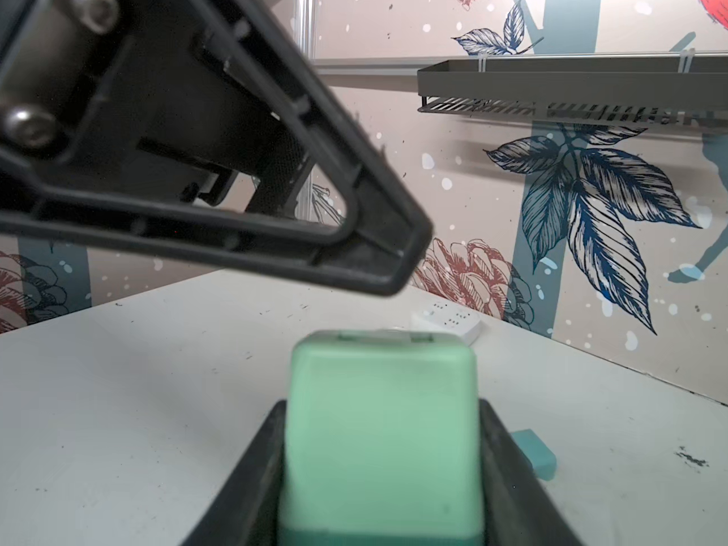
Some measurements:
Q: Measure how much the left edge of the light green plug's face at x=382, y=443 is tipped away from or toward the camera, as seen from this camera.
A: away by 2 degrees
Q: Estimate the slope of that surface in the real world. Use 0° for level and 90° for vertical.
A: 67 degrees
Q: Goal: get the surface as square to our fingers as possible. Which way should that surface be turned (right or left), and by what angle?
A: turn it right by 3 degrees
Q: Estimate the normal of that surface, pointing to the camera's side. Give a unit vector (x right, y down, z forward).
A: [-0.07, -0.03, -1.00]
